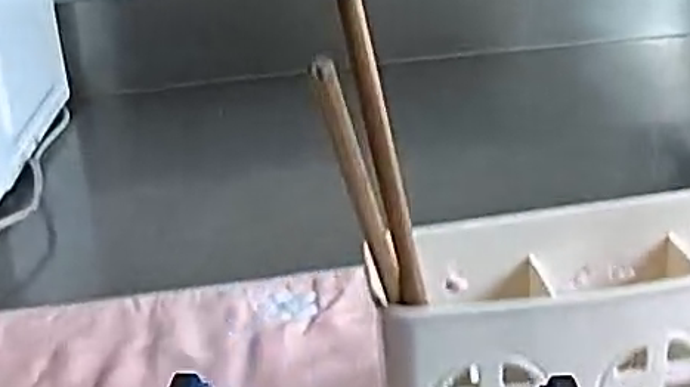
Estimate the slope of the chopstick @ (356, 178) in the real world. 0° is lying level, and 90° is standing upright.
71 degrees
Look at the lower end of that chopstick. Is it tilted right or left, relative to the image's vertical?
right
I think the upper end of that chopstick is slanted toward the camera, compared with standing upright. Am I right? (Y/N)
Y
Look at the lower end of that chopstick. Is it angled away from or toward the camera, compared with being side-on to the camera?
away
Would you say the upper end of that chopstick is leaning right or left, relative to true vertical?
left
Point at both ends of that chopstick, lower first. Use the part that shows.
(396, 299) and (316, 57)
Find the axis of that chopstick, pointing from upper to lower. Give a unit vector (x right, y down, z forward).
[0.25, 0.72, 0.65]
